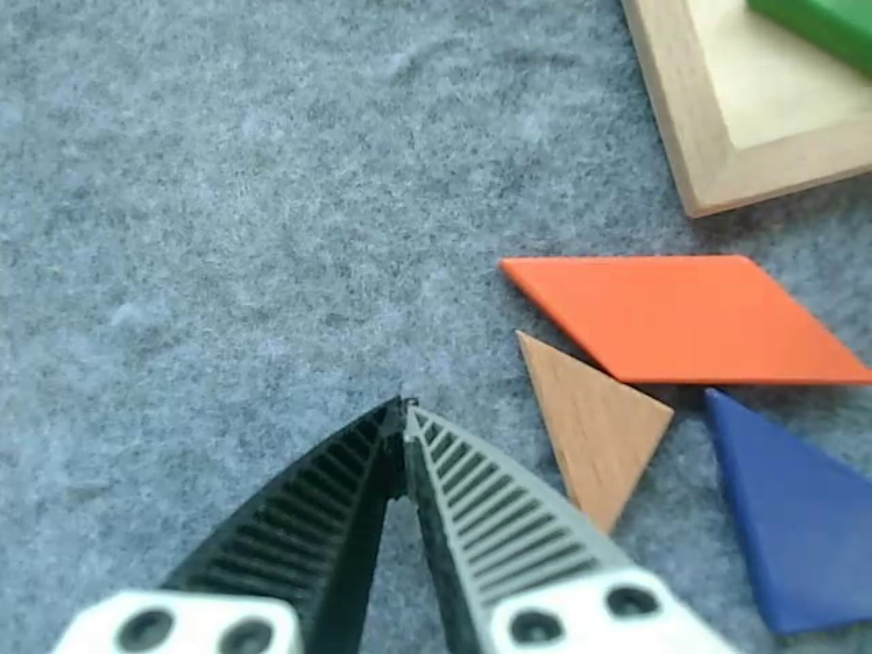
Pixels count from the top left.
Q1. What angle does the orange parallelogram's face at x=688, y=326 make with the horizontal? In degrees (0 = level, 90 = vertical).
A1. 1°

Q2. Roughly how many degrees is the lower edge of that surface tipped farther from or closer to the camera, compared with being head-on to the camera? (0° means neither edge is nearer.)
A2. 5° closer

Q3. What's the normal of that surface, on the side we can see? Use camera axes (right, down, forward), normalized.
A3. x=-0.12, y=-0.09, z=-0.99

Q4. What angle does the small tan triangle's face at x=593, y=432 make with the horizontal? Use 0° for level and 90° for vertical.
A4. 0°

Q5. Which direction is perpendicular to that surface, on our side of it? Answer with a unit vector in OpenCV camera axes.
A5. x=-0.11, y=-0.08, z=-0.99

